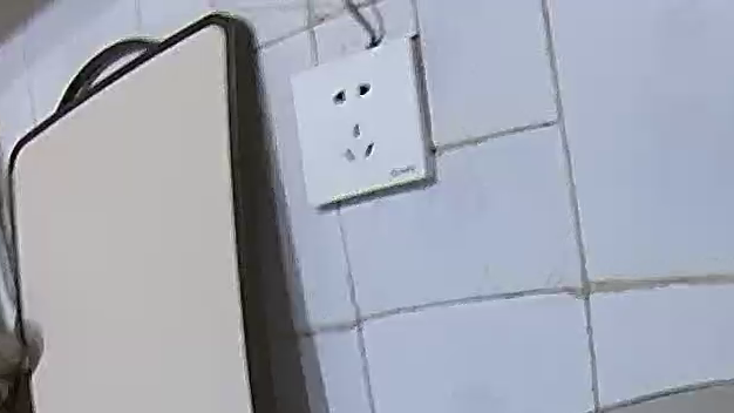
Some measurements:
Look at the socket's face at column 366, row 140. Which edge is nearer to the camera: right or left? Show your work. Normal (right, down, forward): [-0.61, 0.04, -0.79]
Result: The right edge.
